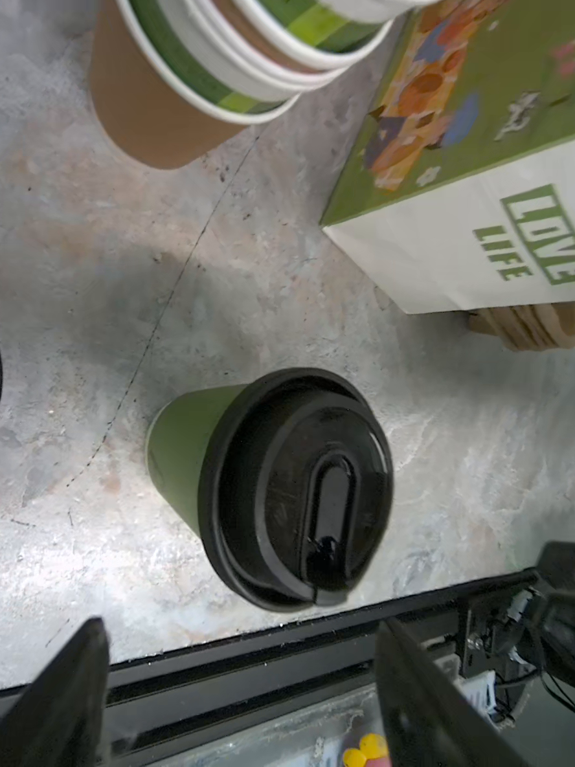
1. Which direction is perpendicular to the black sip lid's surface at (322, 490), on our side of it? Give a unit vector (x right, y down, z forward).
[0.61, -0.03, -0.79]
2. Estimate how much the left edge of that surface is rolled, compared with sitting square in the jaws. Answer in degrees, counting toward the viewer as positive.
31
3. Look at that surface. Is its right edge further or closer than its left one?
further
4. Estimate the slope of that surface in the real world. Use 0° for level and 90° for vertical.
4 degrees
